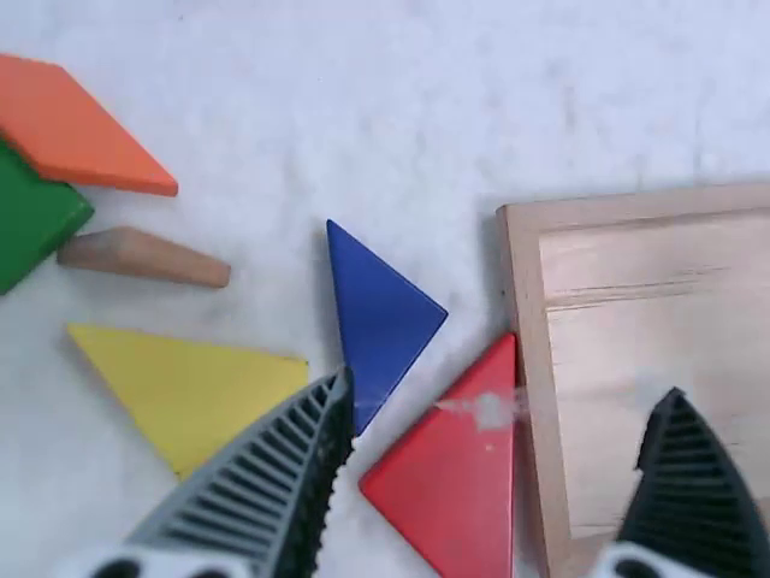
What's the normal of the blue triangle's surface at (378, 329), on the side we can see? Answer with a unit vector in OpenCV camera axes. x=0.15, y=-0.09, z=-0.98
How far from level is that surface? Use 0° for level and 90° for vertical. 0 deg
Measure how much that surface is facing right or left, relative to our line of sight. Right by 8 deg
